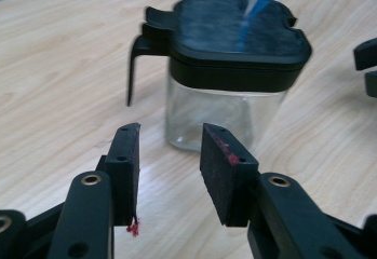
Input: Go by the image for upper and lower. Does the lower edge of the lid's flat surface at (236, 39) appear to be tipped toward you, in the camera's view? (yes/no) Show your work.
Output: Normal (right, down, forward): [0.13, -0.62, -0.78]
Result: Yes.
